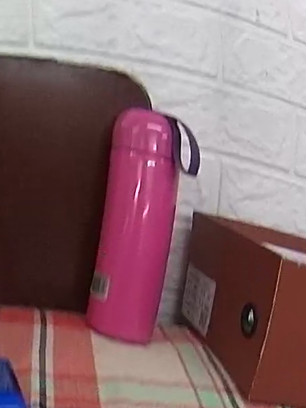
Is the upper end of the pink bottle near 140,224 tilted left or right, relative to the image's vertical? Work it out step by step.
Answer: Ends: upper 155,111; lower 114,337
Result: right
